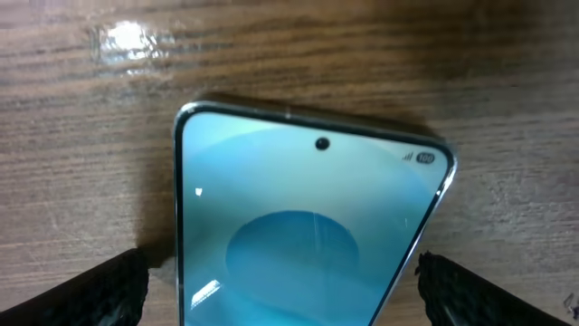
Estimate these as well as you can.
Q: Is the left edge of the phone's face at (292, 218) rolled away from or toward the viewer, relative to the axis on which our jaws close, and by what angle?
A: 2 deg toward the viewer.
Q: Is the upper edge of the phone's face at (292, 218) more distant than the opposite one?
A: No.
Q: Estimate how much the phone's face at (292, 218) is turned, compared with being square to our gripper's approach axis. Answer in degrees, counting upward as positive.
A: -3
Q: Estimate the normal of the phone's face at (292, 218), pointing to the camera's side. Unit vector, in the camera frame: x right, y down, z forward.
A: (0.02, 0.49, -0.87)
